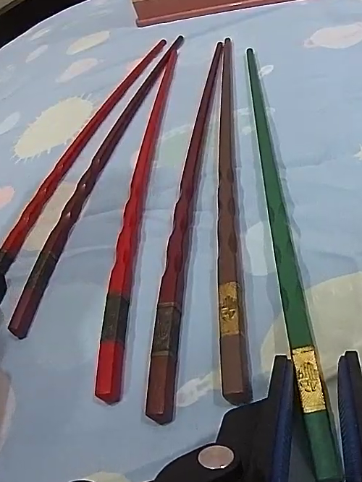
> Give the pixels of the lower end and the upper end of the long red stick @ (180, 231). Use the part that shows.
(158, 423) and (220, 42)
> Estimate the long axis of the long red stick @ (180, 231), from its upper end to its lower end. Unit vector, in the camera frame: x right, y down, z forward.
x=-0.12, y=0.76, z=-0.64
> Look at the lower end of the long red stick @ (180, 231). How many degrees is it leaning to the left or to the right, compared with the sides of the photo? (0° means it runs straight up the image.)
9° left
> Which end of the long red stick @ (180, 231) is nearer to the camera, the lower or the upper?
lower
